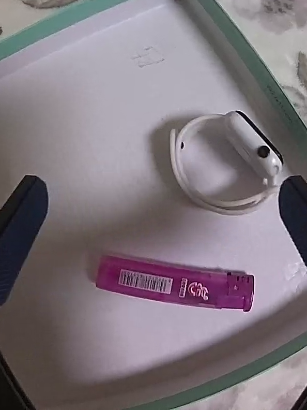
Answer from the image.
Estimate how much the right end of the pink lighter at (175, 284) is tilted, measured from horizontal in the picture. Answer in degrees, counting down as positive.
8
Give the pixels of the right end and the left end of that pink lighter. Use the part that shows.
(254, 291) and (96, 269)
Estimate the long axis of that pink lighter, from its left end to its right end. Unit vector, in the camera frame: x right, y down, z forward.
(0.98, 0.15, -0.13)
